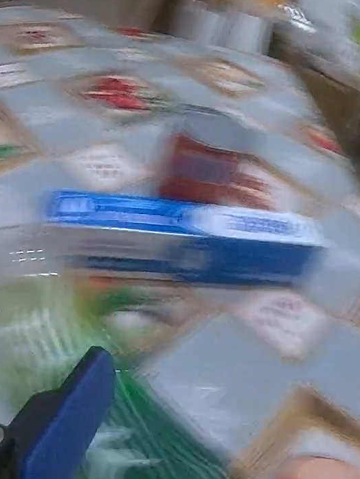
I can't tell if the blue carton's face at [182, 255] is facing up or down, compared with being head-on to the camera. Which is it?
Down.

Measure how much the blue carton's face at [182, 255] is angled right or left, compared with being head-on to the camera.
Right by 12°.

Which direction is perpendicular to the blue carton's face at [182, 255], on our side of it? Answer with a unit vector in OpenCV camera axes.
[0.15, 0.65, -0.74]

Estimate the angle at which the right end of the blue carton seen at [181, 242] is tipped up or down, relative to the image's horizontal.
Down by 7°.

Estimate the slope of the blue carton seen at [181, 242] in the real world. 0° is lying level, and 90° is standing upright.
2°.

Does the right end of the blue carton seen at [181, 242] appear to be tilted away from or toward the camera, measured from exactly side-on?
Away from the camera.

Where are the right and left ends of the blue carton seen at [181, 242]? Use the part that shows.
[321, 258] and [43, 225]

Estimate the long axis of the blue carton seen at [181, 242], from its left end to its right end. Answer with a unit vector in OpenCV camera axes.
[0.96, 0.11, 0.27]

